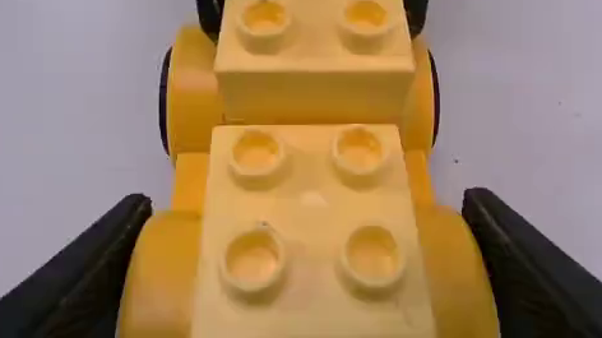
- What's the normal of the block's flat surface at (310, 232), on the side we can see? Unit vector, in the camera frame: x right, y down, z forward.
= x=0.01, y=-0.50, z=-0.87
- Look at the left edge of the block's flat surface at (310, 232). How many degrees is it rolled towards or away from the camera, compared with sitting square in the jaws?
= Towards the camera by 2 degrees.
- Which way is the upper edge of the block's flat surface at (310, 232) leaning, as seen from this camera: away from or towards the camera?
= Away from the camera.
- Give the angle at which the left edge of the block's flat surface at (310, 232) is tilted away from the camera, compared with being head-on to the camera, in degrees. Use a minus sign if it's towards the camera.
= -1
